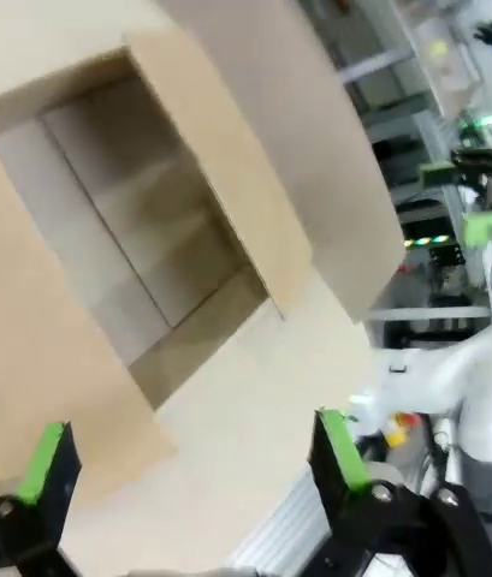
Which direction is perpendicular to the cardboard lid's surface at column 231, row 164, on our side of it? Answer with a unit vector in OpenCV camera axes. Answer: (0.84, -0.25, -0.48)
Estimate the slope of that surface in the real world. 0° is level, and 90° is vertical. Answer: 20°.
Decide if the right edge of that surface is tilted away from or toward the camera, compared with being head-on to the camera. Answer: Away.
